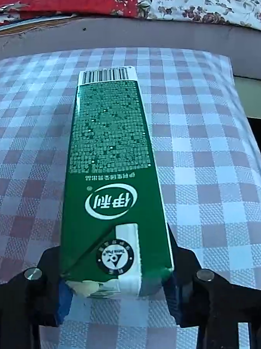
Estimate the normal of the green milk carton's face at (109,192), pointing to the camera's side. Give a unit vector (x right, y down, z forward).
[-0.02, -0.56, -0.83]
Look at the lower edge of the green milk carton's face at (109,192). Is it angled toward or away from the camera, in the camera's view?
toward the camera
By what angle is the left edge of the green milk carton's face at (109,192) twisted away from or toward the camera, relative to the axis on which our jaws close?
away from the camera by 4 deg
